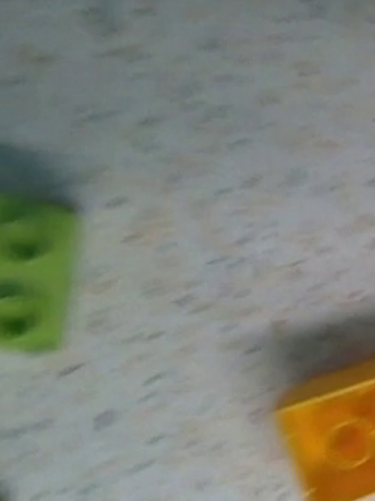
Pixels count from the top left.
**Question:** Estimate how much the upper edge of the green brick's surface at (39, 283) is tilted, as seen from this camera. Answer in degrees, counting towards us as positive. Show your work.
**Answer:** Normal (right, down, forward): x=0.10, y=0.09, z=-0.99
Result: 7

